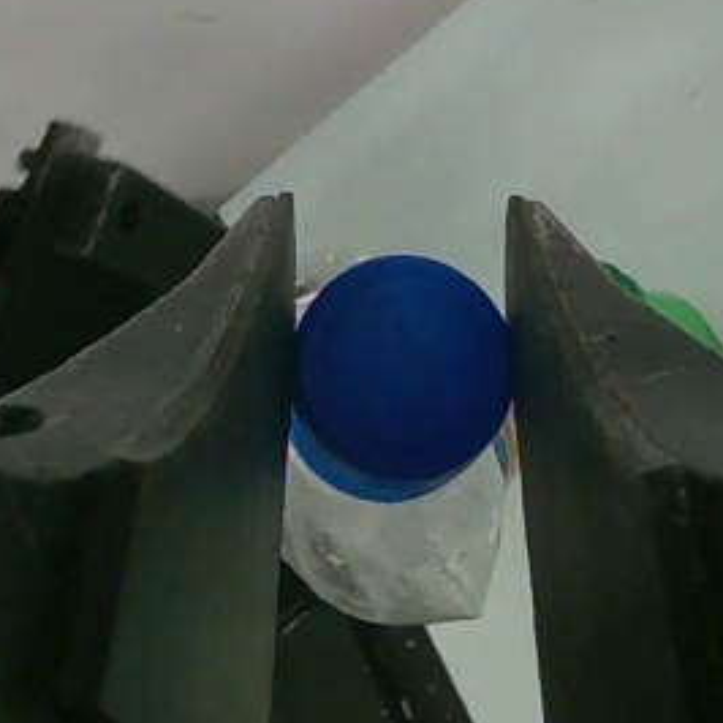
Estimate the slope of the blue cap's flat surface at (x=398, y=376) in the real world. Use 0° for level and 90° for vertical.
43°
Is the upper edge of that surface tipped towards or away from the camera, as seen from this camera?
Away
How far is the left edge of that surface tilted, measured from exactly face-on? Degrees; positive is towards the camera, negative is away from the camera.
6
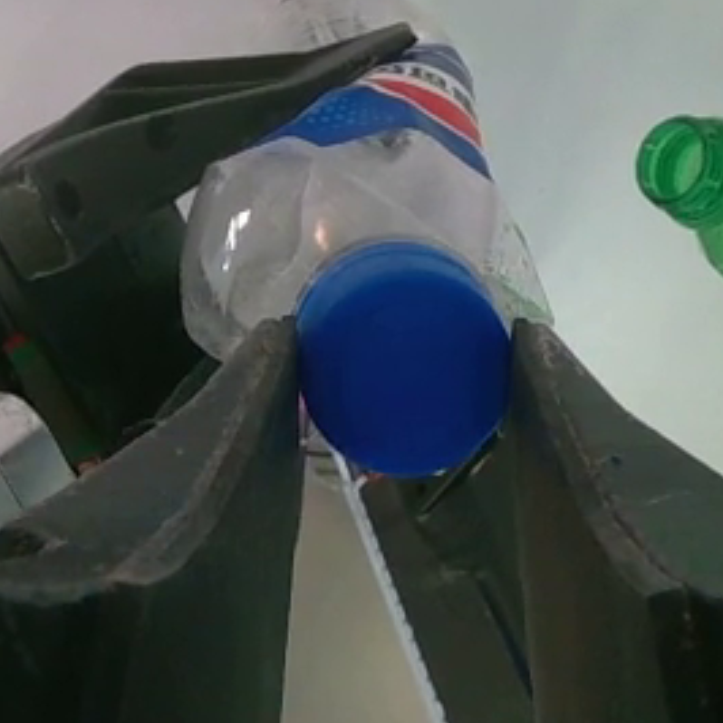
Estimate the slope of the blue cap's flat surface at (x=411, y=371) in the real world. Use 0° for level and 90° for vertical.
60°
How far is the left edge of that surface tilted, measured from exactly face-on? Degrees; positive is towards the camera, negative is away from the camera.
5
